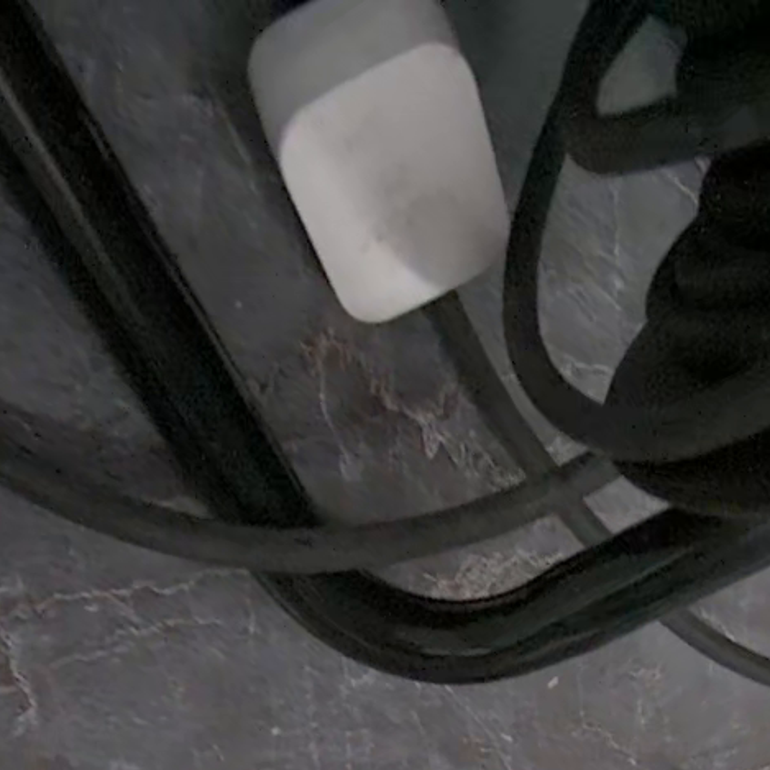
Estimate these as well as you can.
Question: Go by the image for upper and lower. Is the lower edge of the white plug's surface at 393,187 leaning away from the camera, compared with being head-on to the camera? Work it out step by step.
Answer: Normal (right, down, forward): x=0.24, y=0.67, z=-0.71
Result: yes

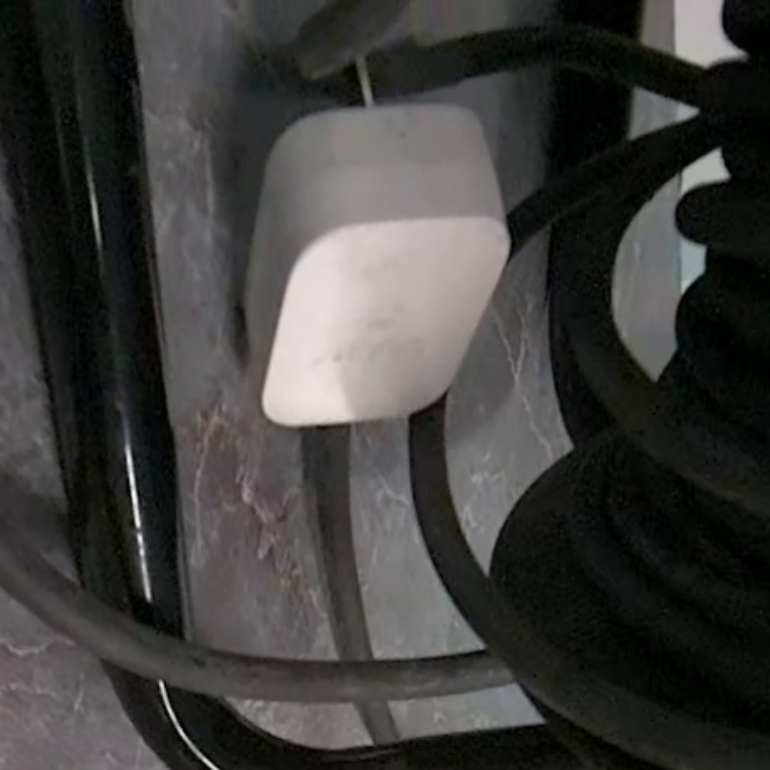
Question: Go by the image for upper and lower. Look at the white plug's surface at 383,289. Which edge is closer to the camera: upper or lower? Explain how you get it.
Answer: Normal (right, down, forward): x=0.19, y=0.79, z=-0.58
Result: upper

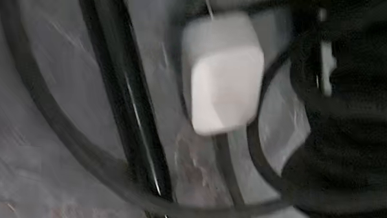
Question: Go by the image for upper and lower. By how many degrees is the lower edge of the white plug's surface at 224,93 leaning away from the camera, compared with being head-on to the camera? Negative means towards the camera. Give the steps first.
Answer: Normal (right, down, forward): x=0.20, y=0.66, z=-0.72
Result: 42

